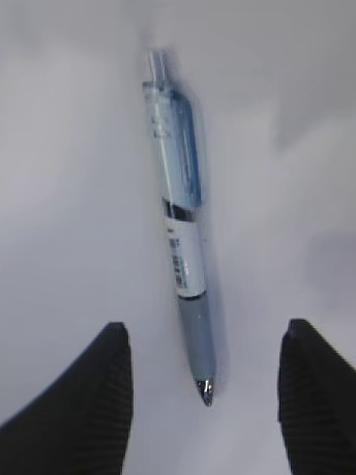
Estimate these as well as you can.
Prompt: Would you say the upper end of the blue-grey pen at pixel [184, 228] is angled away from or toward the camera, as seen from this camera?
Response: toward

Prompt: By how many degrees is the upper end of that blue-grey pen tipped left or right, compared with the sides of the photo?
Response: left by 7°

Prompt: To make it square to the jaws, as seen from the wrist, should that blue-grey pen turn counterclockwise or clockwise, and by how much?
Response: turn it clockwise by 6°

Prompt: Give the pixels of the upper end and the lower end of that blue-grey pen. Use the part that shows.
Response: [162, 49] and [206, 405]

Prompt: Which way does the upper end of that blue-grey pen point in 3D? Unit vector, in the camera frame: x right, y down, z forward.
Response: [-0.12, -0.95, -0.29]

